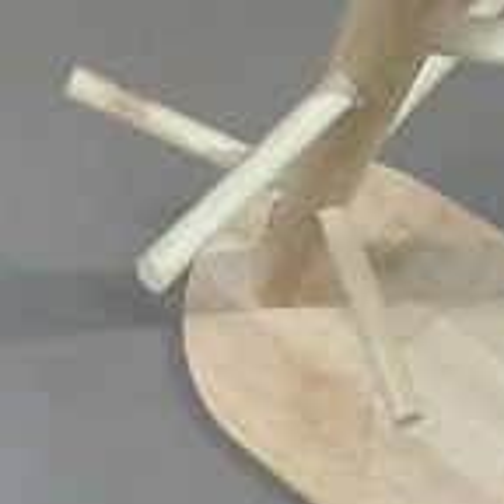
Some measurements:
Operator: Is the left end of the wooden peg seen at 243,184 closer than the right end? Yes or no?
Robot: Yes
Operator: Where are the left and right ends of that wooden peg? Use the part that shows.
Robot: 142,281 and 350,81
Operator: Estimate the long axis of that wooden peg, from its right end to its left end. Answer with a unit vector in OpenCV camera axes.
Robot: [-0.61, 0.56, -0.55]
